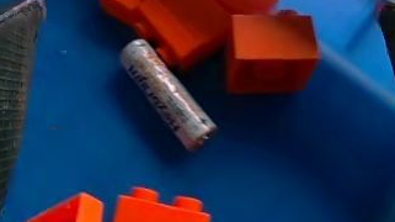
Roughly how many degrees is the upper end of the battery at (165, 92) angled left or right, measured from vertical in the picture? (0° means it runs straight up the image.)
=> 37° left
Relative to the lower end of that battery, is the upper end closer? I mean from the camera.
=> nope
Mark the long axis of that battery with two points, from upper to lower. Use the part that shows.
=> (128, 44) and (204, 143)
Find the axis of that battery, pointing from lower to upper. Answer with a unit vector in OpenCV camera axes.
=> (-0.60, -0.76, 0.26)
